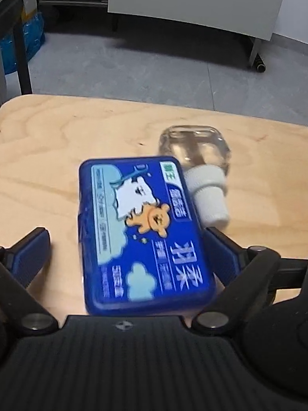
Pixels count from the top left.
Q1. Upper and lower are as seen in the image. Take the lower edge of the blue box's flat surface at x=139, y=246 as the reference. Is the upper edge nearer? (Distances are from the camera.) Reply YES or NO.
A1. NO

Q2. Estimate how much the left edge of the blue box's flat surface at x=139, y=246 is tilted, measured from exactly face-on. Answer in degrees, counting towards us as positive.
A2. 6

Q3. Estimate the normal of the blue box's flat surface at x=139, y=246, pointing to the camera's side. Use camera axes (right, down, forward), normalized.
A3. x=0.13, y=-0.57, z=-0.81

